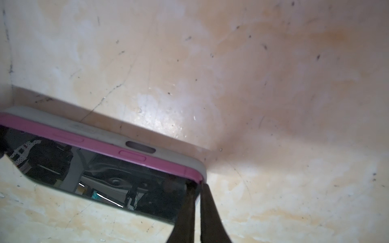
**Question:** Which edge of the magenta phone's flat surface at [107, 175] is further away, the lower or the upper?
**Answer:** the lower edge

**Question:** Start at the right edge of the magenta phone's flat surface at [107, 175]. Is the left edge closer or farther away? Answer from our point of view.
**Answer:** farther away

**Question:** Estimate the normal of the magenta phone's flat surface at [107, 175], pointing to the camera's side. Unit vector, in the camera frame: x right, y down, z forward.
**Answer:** x=-0.09, y=0.45, z=-0.89

